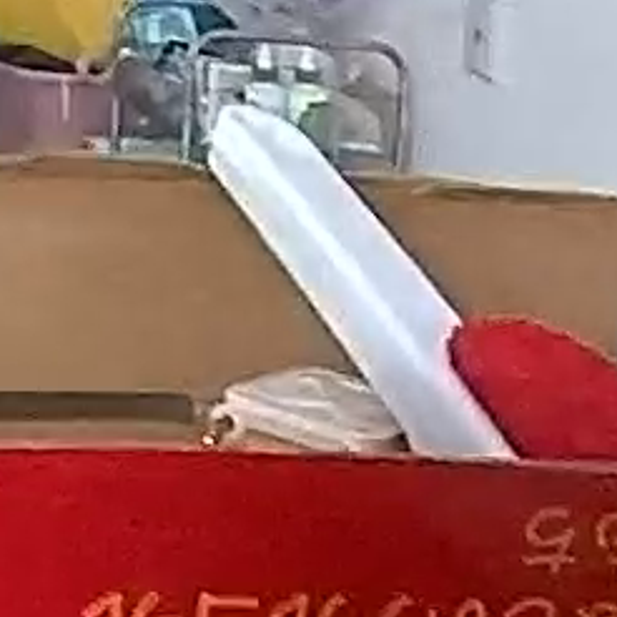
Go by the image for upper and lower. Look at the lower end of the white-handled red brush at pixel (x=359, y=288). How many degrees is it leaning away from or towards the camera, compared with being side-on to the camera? towards the camera by 53 degrees
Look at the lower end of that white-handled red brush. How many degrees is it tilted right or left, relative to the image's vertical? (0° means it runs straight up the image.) right by 34 degrees
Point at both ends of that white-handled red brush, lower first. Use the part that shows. (x=481, y=480) and (x=230, y=101)
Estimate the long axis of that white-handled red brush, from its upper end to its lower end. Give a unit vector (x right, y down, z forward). (0.31, 0.52, -0.80)
